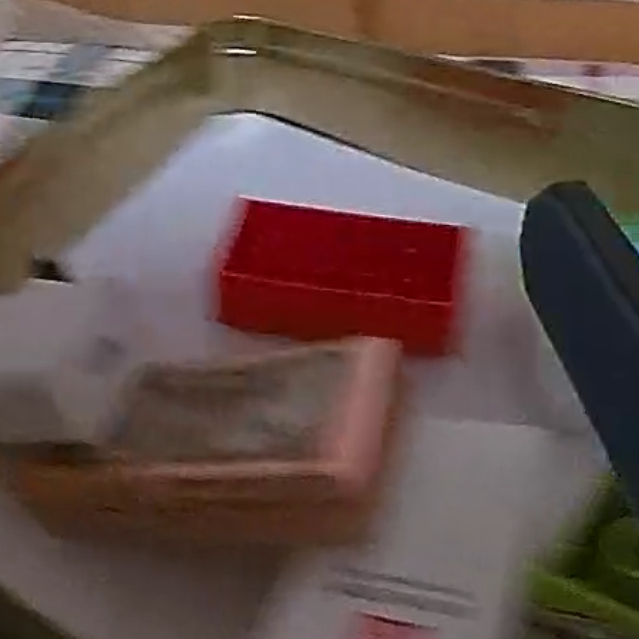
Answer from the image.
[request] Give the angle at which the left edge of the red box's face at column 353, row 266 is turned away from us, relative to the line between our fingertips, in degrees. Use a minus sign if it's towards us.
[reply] 4
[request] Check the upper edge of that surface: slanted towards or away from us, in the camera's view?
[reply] Away.
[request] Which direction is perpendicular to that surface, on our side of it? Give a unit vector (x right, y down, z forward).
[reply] x=0.02, y=-0.51, z=-0.86
